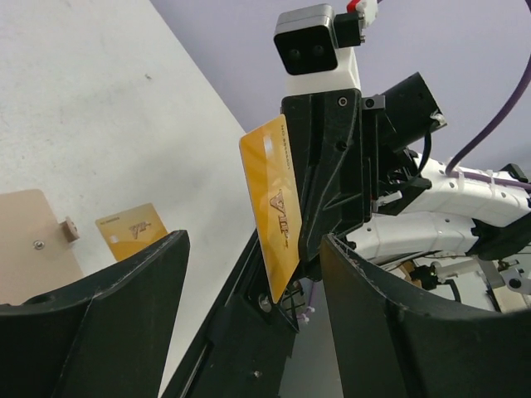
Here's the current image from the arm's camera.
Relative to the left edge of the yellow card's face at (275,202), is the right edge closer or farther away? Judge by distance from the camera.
Farther away.
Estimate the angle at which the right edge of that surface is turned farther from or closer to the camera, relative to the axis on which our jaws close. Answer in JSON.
{"direction": "farther", "degrees": 64}
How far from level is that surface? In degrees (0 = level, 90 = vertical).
26°.
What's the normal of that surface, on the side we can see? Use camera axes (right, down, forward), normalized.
x=0.89, y=-0.01, z=-0.45
